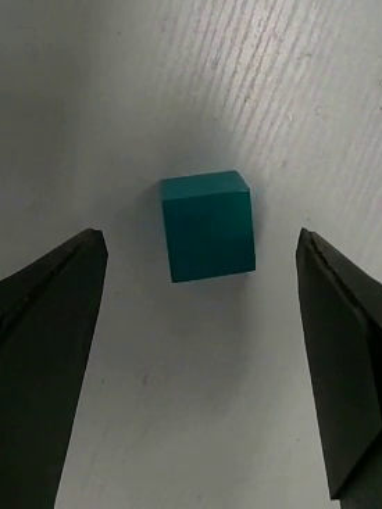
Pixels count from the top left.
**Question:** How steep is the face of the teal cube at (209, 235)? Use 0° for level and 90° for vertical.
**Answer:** 1 deg

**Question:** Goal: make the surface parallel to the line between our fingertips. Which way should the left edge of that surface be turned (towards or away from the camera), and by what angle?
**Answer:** turn it 9 deg away from the camera

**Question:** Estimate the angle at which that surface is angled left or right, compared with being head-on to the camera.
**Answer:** 8 deg right

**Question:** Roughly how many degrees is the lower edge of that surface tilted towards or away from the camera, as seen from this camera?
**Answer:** 17 deg away from the camera

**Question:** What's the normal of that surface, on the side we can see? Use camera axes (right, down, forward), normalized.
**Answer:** x=0.11, y=0.33, z=-0.94

